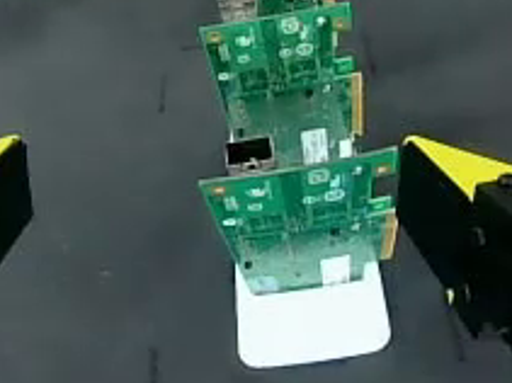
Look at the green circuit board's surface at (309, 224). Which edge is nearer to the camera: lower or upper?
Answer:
The upper edge
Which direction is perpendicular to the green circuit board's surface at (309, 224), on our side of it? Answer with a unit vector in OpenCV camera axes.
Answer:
(0.07, 0.85, -0.53)
